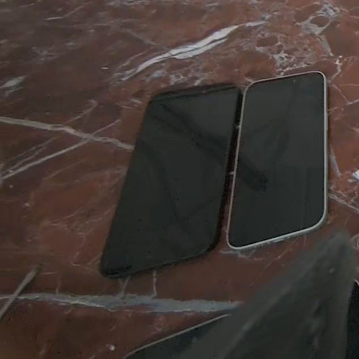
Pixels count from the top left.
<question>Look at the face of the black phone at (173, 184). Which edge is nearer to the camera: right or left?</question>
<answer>the right edge</answer>
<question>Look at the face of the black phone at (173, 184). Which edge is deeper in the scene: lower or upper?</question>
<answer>the upper edge</answer>
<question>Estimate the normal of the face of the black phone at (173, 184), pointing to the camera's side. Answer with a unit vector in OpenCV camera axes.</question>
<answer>(-0.45, -0.37, -0.81)</answer>
